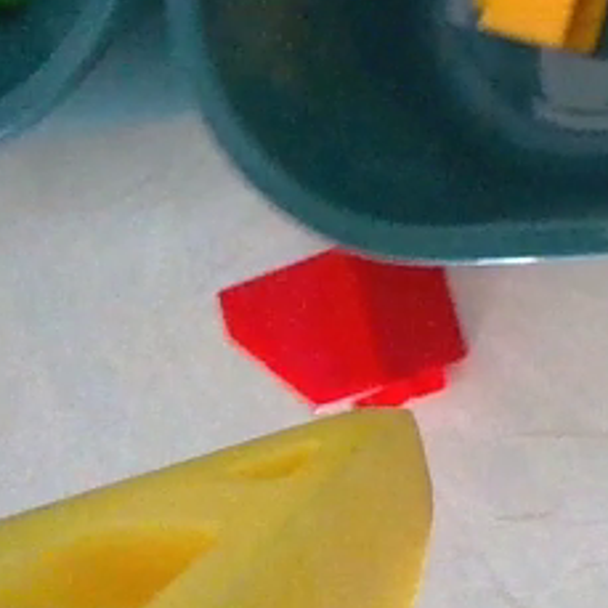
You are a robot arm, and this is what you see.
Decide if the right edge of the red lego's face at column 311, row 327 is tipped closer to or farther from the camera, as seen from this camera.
Closer
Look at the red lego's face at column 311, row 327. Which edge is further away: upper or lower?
Lower
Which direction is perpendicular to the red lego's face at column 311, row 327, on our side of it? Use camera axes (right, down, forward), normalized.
x=-0.60, y=0.13, z=-0.79
